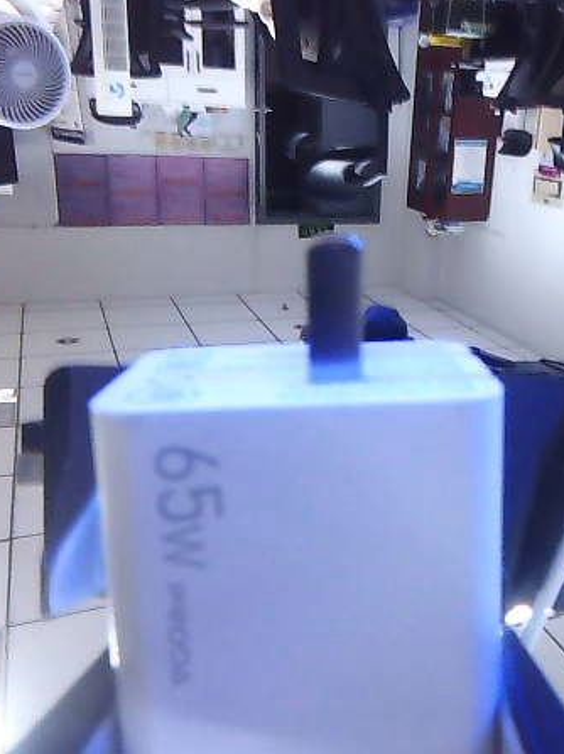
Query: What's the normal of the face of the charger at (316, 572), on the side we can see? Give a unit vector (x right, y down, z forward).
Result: [-0.03, 0.18, -0.98]
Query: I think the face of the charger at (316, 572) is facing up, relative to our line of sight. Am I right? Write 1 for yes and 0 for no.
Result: 0
